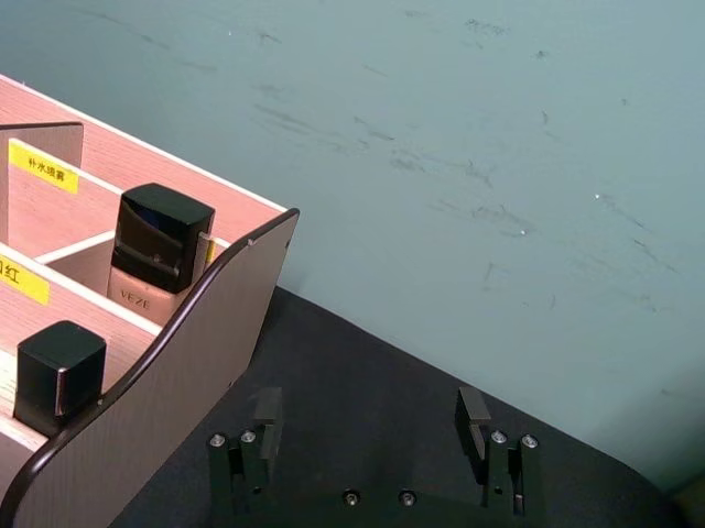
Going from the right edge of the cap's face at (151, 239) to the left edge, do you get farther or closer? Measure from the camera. farther
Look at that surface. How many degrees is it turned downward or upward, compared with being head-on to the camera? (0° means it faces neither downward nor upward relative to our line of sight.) 23° down
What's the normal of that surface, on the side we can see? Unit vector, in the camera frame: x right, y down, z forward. (-0.17, 0.38, -0.91)
